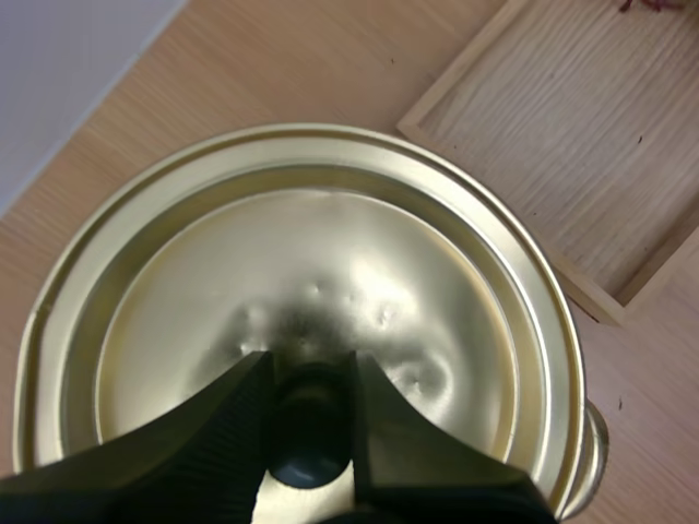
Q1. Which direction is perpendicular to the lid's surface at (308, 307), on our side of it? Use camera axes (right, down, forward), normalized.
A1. [0.04, 0.01, -1.00]

